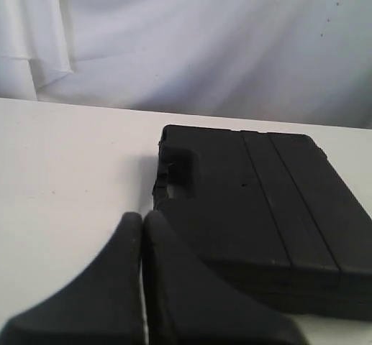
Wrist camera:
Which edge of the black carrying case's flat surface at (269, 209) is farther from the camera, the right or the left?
right
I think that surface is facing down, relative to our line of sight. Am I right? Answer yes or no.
no
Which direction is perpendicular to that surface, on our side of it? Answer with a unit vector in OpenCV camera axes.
x=0.12, y=-0.84, z=-0.53
